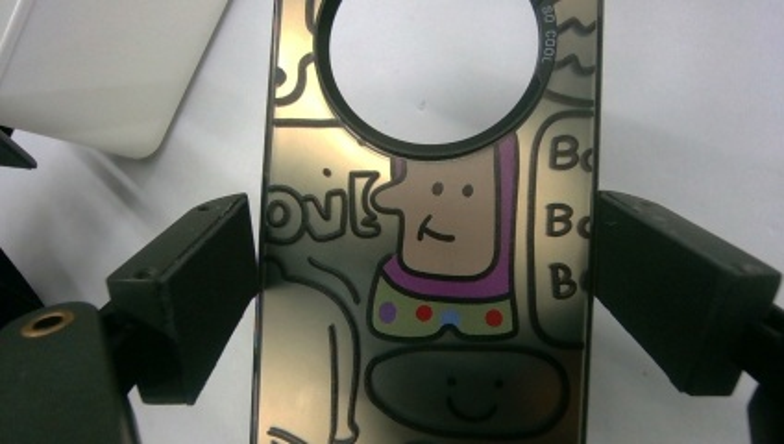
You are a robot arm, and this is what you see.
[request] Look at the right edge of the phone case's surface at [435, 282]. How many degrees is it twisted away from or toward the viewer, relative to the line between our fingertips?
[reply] toward the viewer by 5°
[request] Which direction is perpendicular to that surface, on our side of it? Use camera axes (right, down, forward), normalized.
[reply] x=-0.08, y=-0.05, z=-1.00
